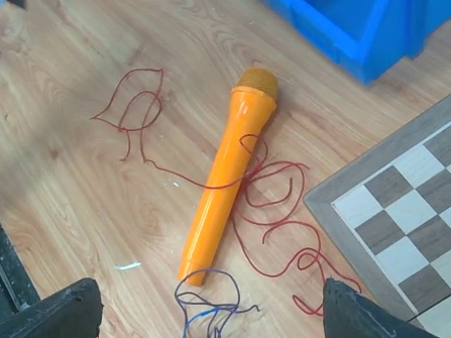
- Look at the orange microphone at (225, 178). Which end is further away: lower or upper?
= upper
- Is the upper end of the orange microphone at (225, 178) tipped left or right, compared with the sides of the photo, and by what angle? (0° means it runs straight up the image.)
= right by 19°
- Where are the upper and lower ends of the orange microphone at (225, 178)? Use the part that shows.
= (263, 68) and (189, 281)
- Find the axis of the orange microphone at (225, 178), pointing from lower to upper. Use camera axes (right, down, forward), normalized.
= [0.32, -0.92, 0.24]
